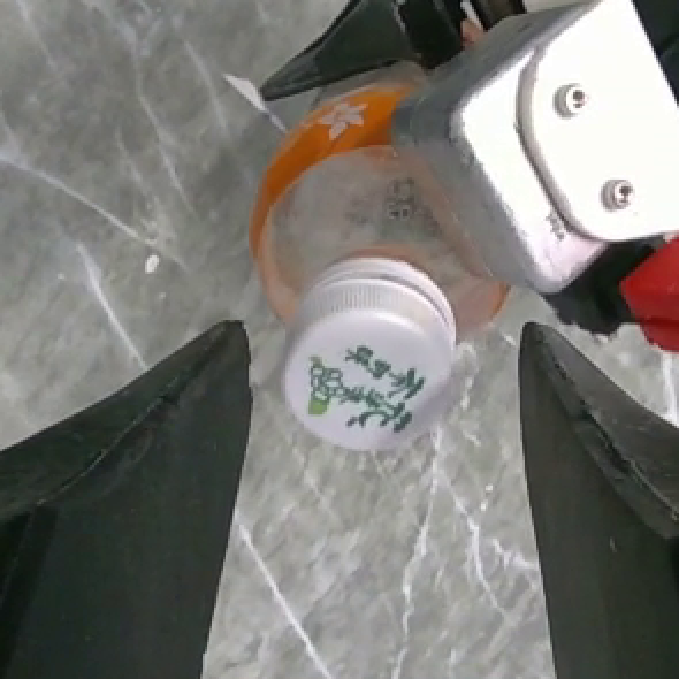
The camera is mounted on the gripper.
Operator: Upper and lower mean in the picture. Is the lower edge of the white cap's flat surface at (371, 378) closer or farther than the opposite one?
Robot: farther
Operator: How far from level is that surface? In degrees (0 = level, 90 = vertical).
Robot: 25°
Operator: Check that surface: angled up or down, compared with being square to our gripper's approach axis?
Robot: up
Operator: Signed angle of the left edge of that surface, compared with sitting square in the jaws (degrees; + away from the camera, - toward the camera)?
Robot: -4
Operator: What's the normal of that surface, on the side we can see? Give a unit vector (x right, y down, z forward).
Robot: (-0.02, 0.50, -0.87)
